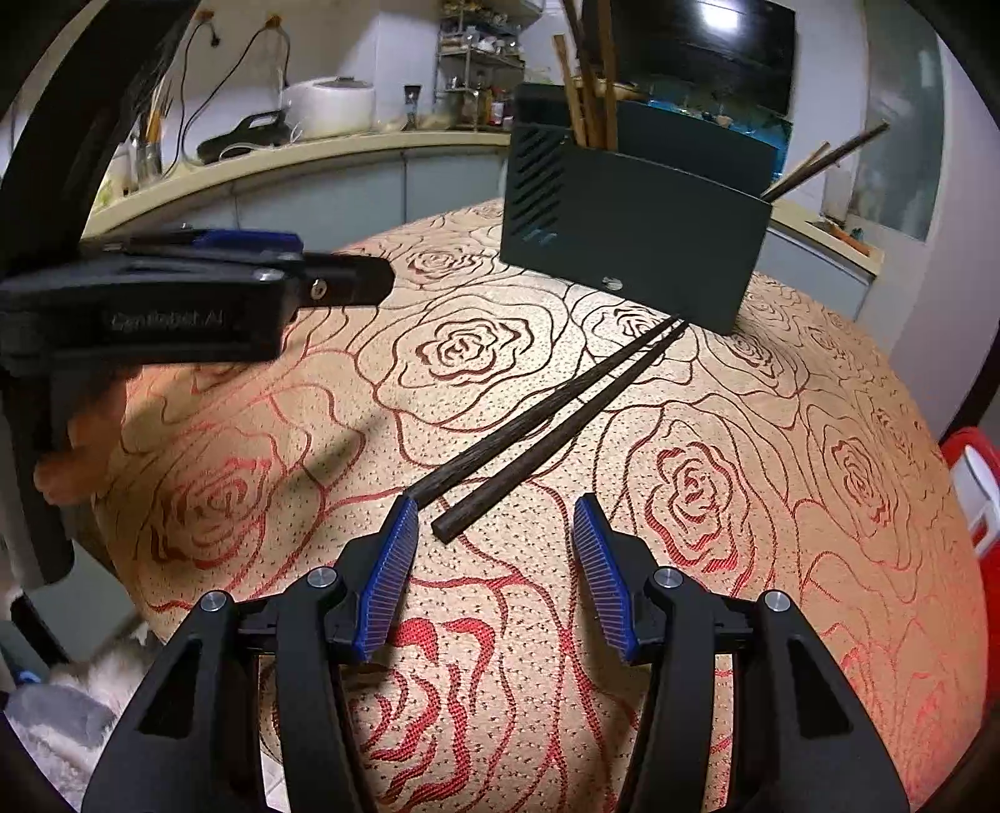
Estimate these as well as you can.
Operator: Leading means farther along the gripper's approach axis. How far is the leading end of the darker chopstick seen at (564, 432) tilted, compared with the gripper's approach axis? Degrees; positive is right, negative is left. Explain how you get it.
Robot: Ends: right (687, 323); left (435, 536)
Axis, left to right (right, down, forward): x=0.67, y=-0.43, z=0.61
Fingers: x=-0.01, y=-0.25, z=0.97
Result: 45
